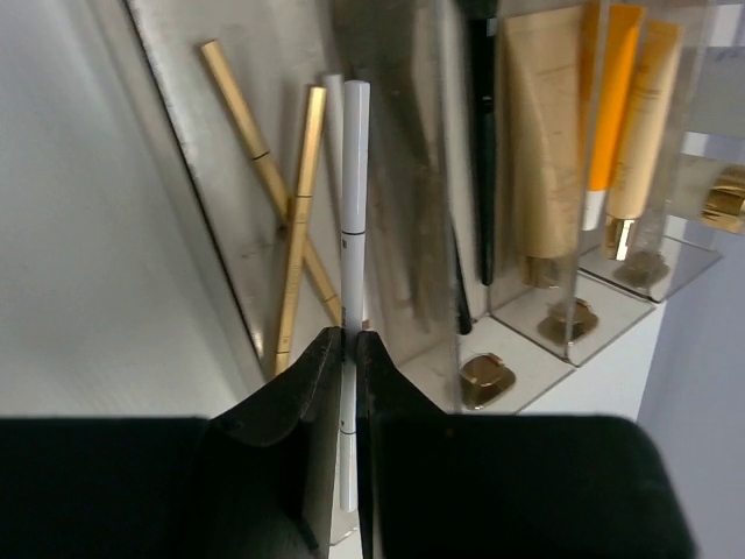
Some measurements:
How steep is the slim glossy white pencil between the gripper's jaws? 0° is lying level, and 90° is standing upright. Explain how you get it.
Ends: lower 345,510; upper 357,80
Axis, upper to lower (right, down, forward): (-0.05, 0.91, 0.42)
Up: (0.52, 0.39, -0.76)
Result: 0 degrees

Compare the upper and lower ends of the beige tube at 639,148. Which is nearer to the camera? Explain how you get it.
Ends: upper 669,18; lower 614,259
Axis, lower to upper (right, down, forward): (-0.13, -0.81, -0.58)
Result: Upper

